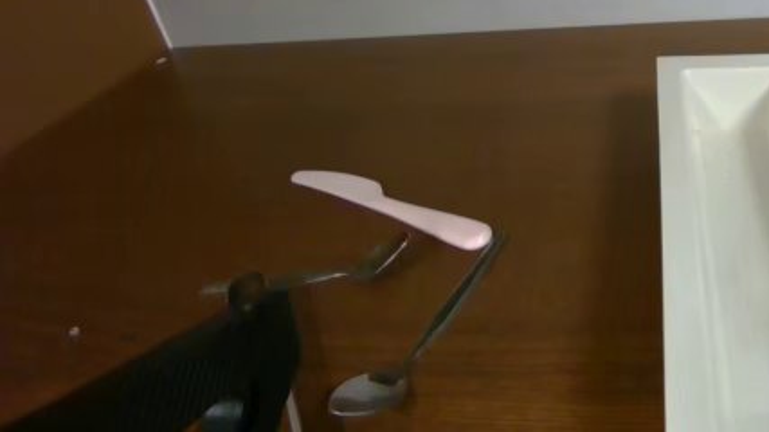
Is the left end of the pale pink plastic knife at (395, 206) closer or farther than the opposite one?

Farther.

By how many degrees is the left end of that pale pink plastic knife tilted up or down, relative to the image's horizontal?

Up by 22°.

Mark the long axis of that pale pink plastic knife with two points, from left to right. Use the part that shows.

(296, 167) and (488, 243)

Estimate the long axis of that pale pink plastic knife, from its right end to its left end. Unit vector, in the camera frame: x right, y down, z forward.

(-0.65, -0.29, 0.70)

